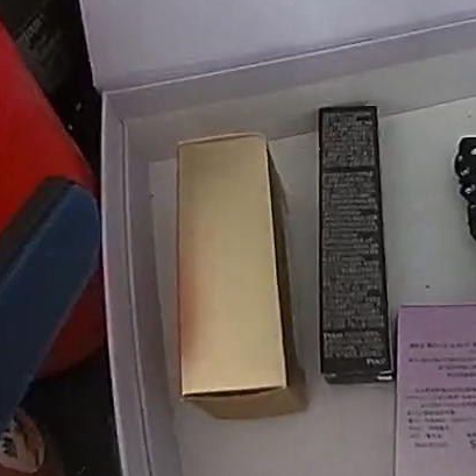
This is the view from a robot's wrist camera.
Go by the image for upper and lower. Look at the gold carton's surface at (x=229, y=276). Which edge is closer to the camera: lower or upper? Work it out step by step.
Normal (right, down, forward): x=-0.19, y=-0.39, z=-0.90
Result: the lower edge

